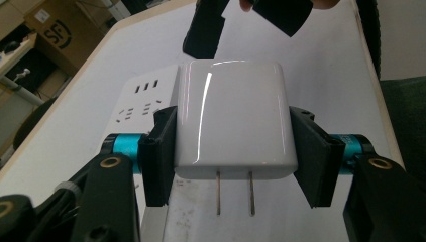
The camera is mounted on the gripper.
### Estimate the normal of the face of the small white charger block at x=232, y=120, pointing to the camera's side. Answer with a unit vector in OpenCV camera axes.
[-0.02, -0.43, -0.90]

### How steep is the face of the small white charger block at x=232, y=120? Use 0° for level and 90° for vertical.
26°

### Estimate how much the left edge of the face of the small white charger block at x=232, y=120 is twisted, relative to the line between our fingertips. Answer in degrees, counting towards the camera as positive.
-1

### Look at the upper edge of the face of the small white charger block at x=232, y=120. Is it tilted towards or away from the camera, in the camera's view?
Away

